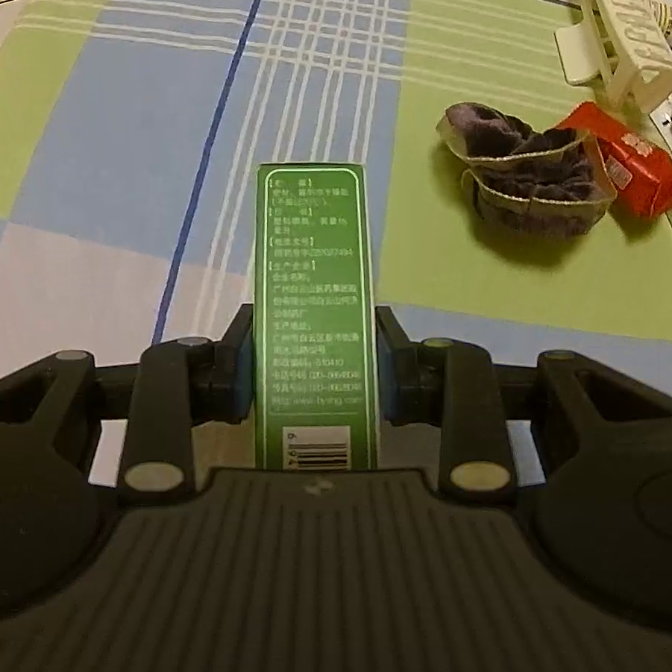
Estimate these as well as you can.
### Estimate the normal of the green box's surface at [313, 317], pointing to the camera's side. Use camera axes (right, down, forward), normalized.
[0.04, -0.19, -0.98]

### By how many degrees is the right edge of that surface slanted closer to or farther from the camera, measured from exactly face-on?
0°

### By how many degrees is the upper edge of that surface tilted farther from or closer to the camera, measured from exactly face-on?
farther by 13°

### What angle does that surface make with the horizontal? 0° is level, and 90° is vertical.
3°

